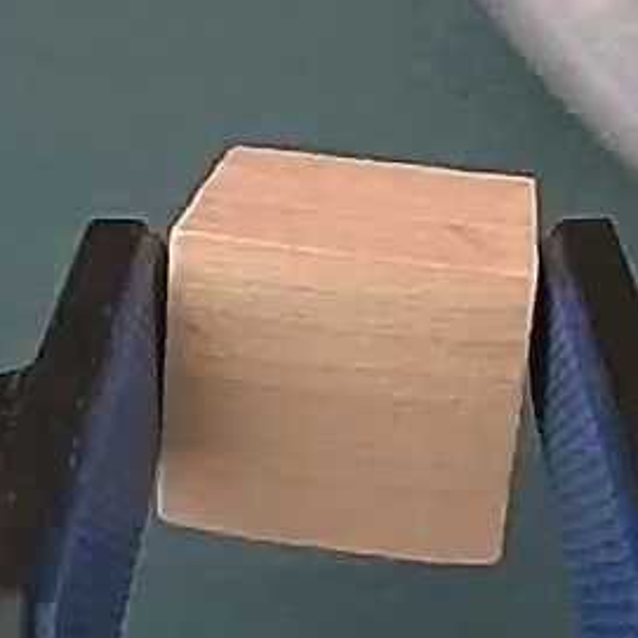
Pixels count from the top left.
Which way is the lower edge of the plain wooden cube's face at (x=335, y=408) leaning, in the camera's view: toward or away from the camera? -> Away from the camera
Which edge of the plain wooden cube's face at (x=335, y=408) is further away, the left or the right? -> The left edge
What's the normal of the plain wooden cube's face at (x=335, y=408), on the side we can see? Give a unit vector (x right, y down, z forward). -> [-0.17, 0.42, -0.89]
